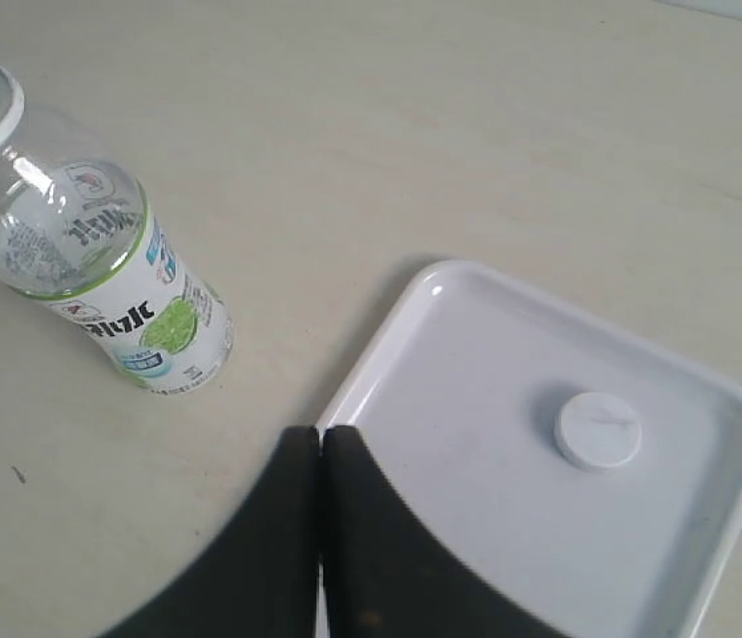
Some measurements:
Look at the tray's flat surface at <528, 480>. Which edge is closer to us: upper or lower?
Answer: the lower edge
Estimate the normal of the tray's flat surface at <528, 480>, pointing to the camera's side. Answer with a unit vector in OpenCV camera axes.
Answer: x=-0.10, y=-0.41, z=-0.91
